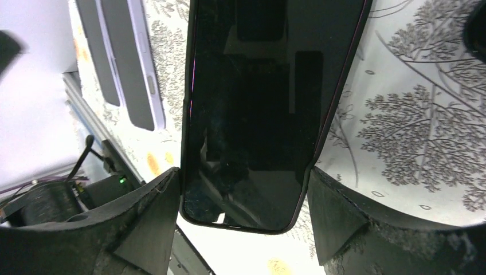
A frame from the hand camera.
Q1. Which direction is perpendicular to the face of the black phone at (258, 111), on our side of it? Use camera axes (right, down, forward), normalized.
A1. [-0.05, 0.34, -0.94]

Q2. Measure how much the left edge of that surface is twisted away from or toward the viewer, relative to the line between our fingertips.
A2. away by 2°

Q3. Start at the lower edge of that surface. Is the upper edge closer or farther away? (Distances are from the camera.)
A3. closer

